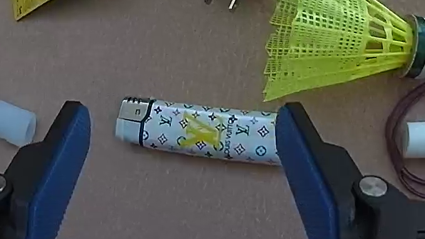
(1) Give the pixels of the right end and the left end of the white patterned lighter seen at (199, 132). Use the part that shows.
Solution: (282, 141) and (117, 118)
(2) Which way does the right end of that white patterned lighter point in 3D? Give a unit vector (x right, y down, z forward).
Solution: x=0.96, y=0.12, z=-0.26
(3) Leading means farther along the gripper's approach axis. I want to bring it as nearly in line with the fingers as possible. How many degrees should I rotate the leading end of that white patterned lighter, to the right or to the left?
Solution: Turn it 69 degrees right.
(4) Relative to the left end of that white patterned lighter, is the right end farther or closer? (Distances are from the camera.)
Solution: Closer.
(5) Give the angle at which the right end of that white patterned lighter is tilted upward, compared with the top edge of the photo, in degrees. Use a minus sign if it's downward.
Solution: -8
